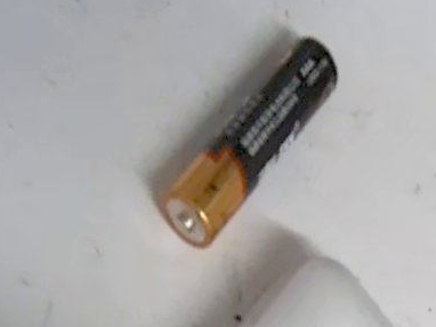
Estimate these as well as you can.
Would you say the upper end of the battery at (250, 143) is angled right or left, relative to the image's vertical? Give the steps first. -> Ends: upper (327, 49); lower (177, 232)
Result: right
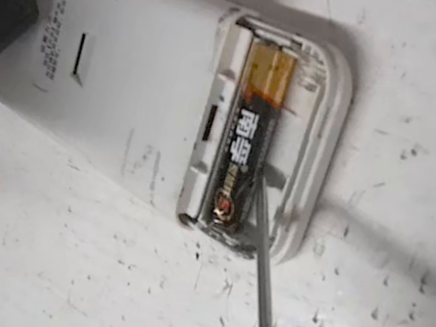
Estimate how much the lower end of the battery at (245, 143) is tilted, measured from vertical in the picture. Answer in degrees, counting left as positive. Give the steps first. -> Ends: lower (216, 239); upper (275, 43)
Result: 17
